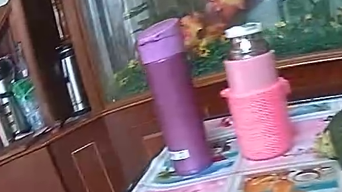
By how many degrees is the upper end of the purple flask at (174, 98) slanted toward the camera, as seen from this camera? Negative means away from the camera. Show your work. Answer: Ends: upper (158, 22); lower (194, 173)
Axis, lower to upper (right, down, forward): x=-0.26, y=-0.95, z=-0.16
Result: 10
